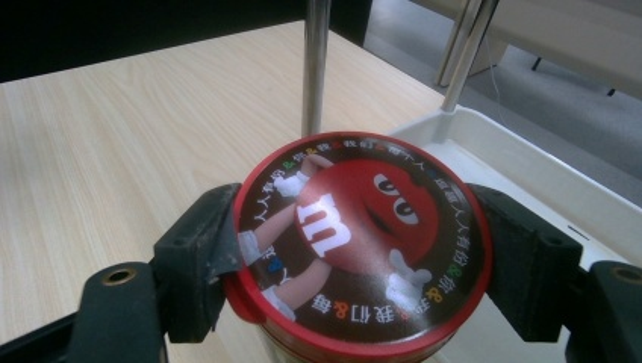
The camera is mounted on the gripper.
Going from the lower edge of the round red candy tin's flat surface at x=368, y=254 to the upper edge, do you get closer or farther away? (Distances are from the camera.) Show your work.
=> Normal (right, down, forward): [0.06, -0.59, -0.80]
Result: Farther away
